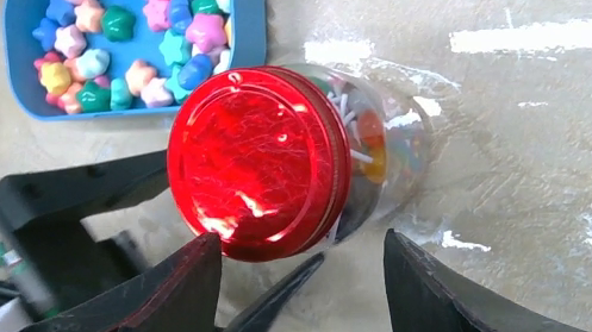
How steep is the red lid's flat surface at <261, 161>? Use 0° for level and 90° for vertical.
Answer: 2 deg
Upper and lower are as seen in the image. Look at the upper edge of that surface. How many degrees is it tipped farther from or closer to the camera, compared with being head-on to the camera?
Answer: closer to the camera by 7 deg
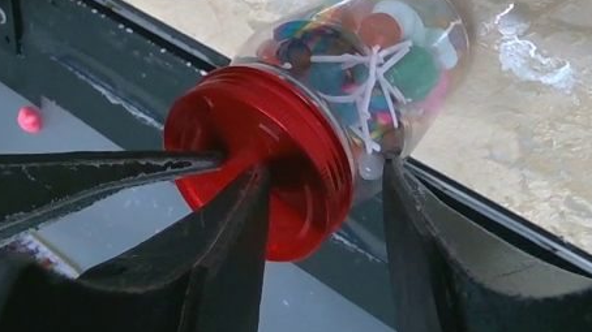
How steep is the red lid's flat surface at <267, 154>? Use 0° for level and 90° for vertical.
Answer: 4 deg
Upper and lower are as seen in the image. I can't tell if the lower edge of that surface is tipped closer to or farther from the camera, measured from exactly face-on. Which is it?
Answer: farther from the camera
